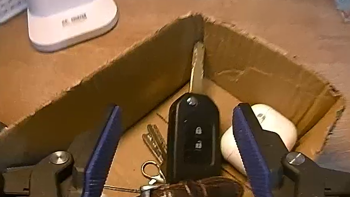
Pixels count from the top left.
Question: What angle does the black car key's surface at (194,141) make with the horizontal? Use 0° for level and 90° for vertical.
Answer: 19 deg.

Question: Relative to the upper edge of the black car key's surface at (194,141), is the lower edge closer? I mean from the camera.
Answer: Yes.

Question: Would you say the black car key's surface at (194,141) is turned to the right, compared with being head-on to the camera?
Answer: Yes.

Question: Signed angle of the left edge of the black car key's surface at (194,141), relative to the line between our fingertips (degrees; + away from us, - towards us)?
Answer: -16

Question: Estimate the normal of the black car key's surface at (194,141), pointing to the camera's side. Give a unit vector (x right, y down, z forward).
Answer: x=0.27, y=-0.34, z=-0.90

